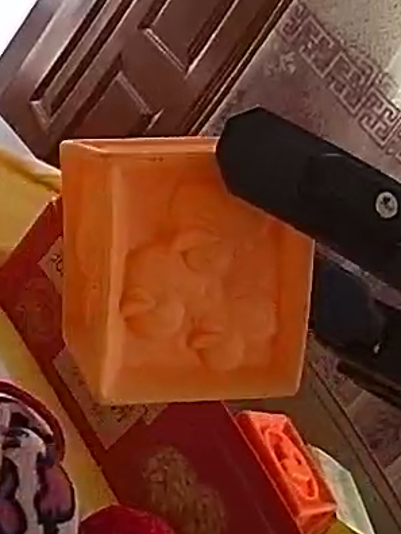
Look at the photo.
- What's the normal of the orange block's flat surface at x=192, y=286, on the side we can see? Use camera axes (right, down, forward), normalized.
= x=0.34, y=0.20, z=-0.92
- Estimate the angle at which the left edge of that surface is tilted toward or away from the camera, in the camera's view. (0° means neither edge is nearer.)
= toward by 19 degrees
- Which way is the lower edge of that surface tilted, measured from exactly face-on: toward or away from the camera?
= away
